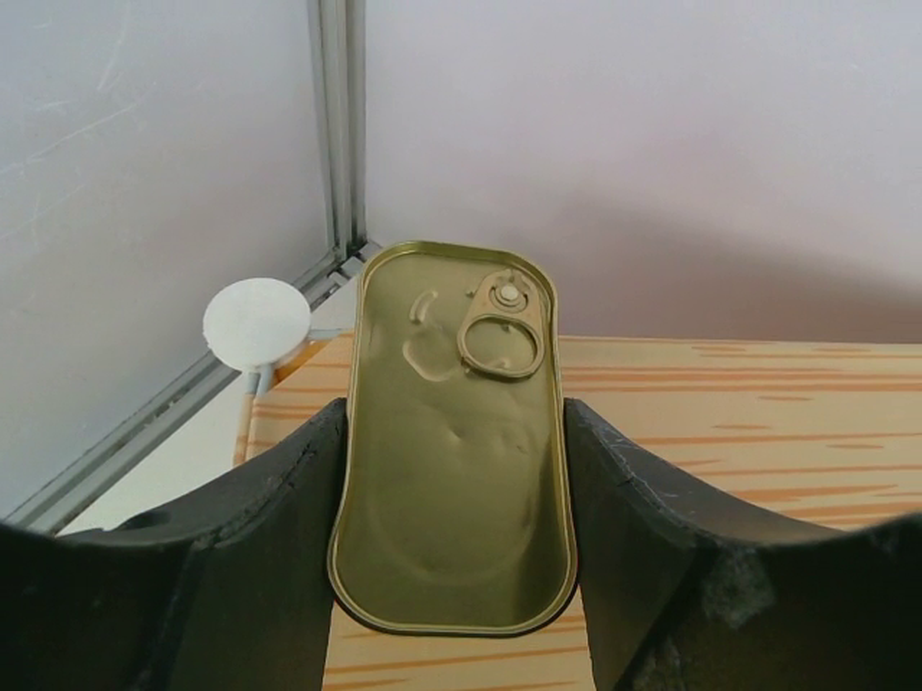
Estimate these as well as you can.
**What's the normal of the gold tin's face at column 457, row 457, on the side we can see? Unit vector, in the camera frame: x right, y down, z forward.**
x=0.16, y=-0.49, z=-0.86

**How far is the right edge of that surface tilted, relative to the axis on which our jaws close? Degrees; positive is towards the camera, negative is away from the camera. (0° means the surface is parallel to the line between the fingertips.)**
-10

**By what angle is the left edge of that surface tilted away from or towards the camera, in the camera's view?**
9 deg towards the camera

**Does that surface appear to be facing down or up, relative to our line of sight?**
up

